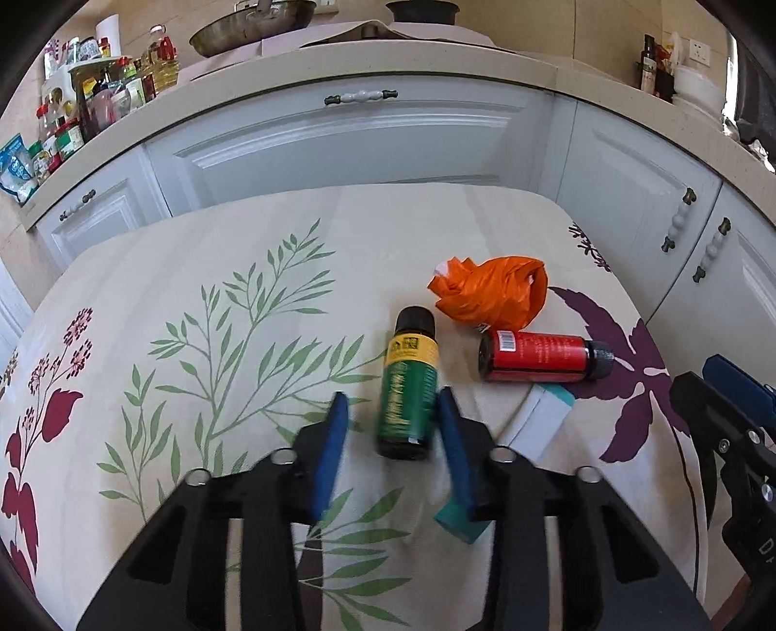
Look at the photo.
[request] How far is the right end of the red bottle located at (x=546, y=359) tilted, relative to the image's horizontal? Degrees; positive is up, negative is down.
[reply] -4
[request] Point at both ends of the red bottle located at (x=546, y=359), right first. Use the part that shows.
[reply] (x=614, y=363) and (x=478, y=354)
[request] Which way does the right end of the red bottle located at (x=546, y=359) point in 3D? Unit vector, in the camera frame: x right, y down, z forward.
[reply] x=0.99, y=0.09, z=-0.10
